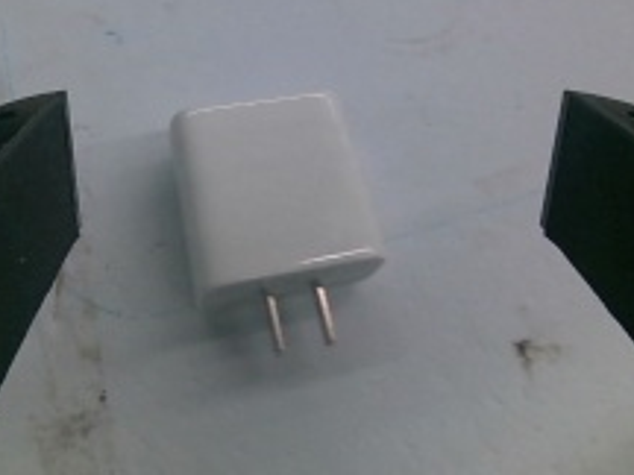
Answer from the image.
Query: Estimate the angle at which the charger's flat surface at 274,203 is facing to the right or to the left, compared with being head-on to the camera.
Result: right by 5 deg
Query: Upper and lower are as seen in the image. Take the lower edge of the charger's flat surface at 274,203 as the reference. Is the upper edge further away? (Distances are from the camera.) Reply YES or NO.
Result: YES
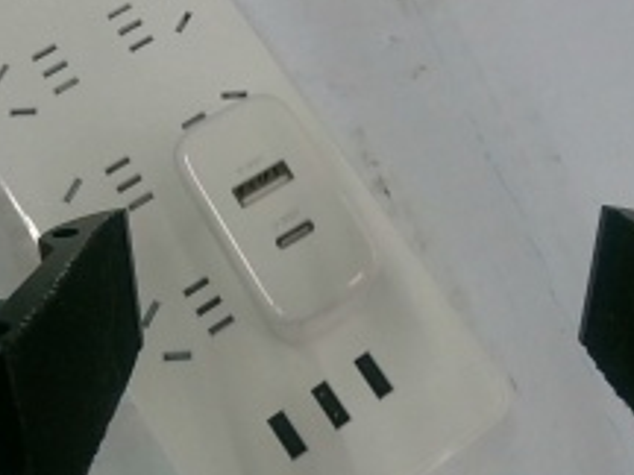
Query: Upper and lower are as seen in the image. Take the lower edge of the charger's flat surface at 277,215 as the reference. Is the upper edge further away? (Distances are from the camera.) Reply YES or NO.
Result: YES
